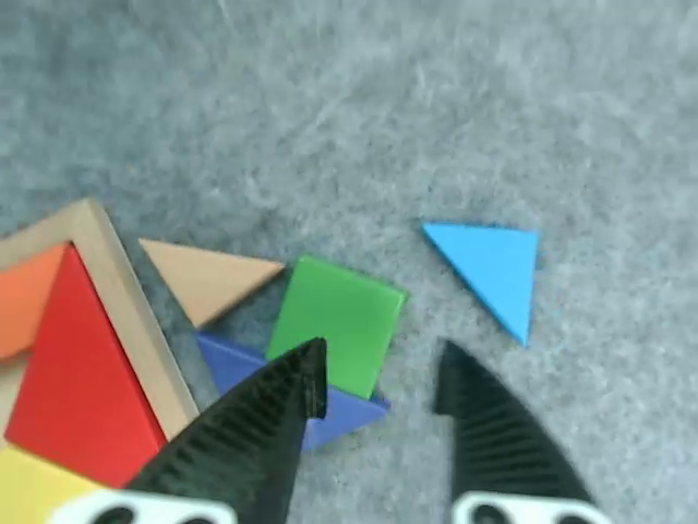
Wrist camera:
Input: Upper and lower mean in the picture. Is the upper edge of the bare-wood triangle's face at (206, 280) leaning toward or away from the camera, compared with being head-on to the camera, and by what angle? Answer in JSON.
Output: {"direction": "toward", "degrees": 2}
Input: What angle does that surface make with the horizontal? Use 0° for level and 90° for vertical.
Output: 3°
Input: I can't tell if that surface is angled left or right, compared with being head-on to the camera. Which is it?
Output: Left
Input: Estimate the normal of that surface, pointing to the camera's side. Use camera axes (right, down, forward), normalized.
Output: x=-0.11, y=0.00, z=-0.99
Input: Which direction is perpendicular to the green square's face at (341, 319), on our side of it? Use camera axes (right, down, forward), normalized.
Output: x=-0.13, y=0.06, z=-0.99
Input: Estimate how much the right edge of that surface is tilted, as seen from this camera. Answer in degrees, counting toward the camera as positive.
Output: 8
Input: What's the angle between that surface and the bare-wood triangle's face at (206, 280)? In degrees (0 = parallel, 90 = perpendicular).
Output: 4°
